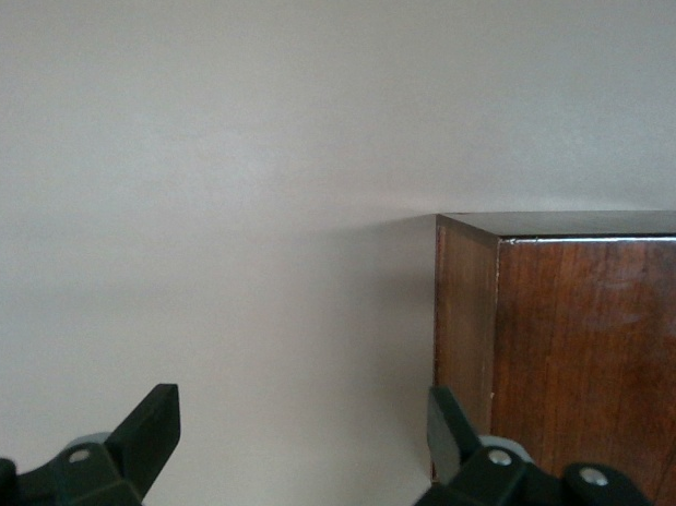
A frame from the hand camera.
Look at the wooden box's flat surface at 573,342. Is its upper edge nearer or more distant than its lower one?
Nearer.
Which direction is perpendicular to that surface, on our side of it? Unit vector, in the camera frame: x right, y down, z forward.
x=-0.04, y=0.15, z=-0.99
